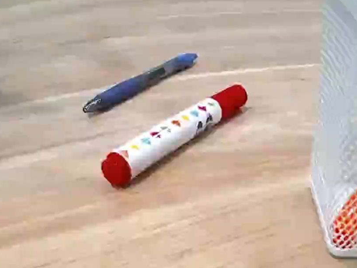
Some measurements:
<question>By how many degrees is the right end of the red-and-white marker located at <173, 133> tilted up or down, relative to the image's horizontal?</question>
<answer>31 degrees up</answer>
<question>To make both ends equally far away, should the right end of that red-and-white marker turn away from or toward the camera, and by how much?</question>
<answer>Turn it 47 degrees toward the camera</answer>
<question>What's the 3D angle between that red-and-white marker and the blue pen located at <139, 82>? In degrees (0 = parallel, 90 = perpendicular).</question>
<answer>4 degrees</answer>
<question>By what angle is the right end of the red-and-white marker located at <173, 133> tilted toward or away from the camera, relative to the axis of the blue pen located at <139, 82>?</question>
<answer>3 degrees toward</answer>
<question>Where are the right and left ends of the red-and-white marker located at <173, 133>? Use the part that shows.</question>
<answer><245, 91> and <103, 175></answer>
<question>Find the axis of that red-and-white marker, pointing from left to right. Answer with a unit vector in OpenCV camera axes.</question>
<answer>x=0.60, y=-0.35, z=0.72</answer>
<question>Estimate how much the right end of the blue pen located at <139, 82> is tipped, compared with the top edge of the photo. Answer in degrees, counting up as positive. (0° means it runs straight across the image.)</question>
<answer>27</answer>
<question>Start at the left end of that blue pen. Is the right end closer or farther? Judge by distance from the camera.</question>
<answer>Farther</answer>
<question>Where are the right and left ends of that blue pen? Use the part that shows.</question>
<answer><196, 54> and <84, 112></answer>
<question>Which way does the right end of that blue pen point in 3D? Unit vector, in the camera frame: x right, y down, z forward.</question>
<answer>x=0.54, y=-0.37, z=0.75</answer>
